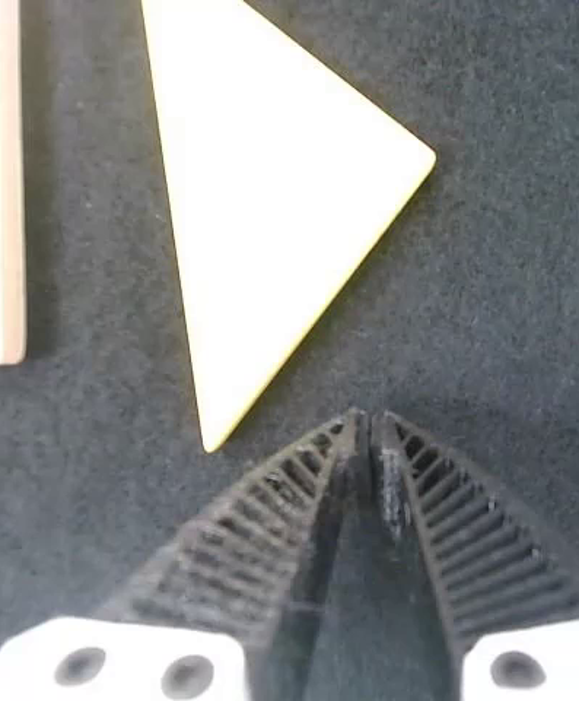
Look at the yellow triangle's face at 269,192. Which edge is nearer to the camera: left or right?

right

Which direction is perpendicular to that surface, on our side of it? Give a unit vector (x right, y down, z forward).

[-0.14, 0.05, -0.99]

